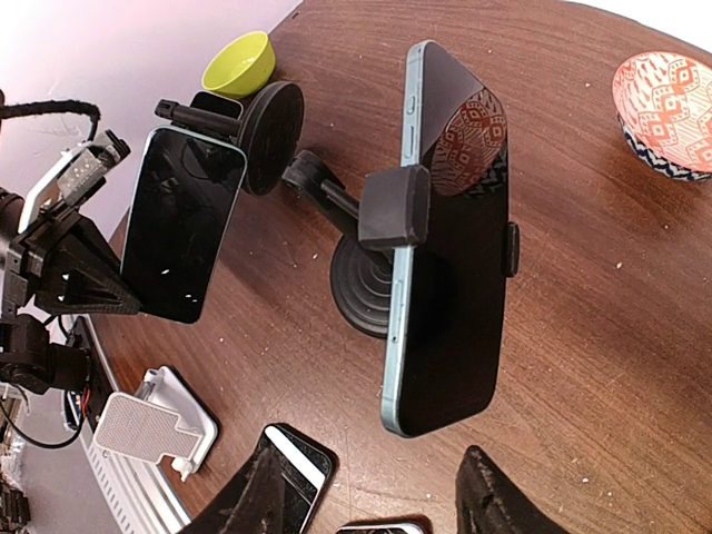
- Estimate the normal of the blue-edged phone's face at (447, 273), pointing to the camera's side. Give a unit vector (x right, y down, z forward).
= (0.67, 0.01, -0.74)
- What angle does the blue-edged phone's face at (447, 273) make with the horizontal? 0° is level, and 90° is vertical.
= 69 deg
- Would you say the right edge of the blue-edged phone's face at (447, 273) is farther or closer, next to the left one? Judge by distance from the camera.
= farther
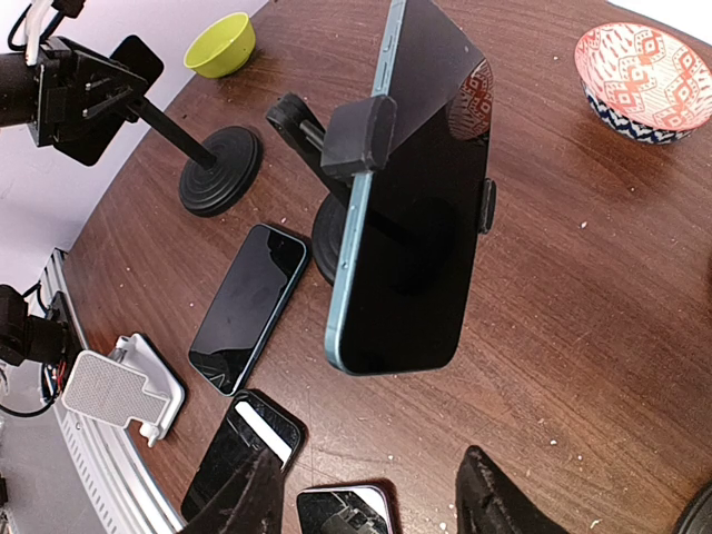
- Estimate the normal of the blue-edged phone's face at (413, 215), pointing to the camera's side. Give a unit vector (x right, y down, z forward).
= (0.68, 0.11, -0.72)
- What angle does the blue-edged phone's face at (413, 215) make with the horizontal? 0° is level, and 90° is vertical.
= 70 deg
